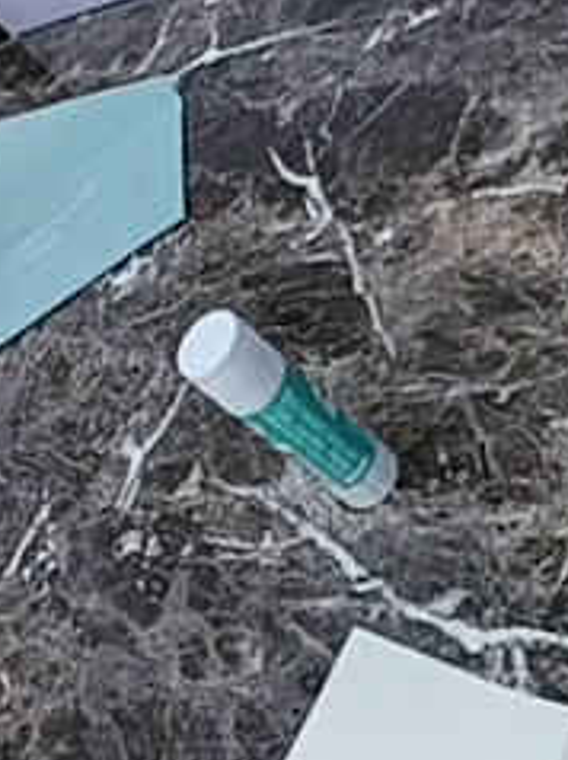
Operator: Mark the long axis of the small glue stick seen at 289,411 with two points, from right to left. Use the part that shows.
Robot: 390,491 and 189,329
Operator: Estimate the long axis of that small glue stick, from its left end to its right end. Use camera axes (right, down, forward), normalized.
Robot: [0.62, 0.51, 0.60]
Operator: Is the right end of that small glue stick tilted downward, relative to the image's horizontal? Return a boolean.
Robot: True
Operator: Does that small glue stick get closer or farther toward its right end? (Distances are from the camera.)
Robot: Farther
